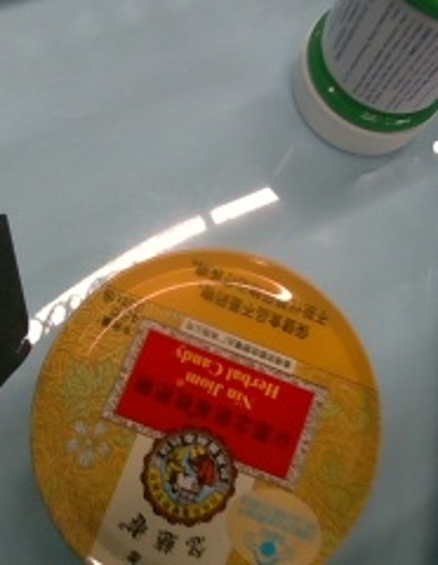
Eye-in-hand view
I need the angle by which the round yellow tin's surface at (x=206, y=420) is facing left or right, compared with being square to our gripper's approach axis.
right by 7°

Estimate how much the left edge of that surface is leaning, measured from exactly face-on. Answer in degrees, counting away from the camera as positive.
-3

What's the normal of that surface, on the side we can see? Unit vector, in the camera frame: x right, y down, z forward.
[0.07, -0.20, -0.98]

